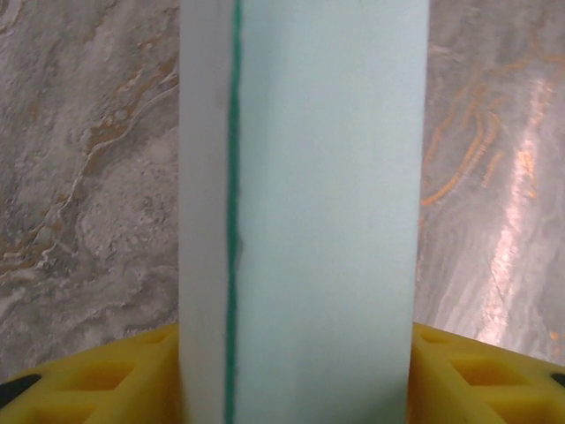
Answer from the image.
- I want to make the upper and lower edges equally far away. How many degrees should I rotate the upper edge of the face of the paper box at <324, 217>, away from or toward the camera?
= turn it 3 deg away from the camera
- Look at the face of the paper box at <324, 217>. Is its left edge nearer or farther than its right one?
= nearer
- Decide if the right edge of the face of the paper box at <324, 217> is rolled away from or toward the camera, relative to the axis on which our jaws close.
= away from the camera
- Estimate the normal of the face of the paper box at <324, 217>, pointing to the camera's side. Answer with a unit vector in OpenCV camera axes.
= (0.17, 0.04, -0.98)
